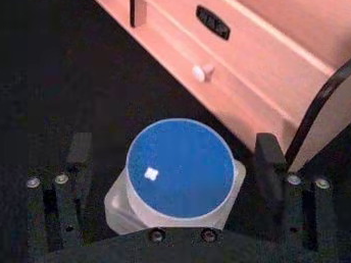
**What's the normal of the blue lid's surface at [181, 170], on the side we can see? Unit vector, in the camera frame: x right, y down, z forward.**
(0.03, -0.48, -0.88)

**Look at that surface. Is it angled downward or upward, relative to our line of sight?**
upward

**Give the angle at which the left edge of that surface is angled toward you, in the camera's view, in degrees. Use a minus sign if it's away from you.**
2

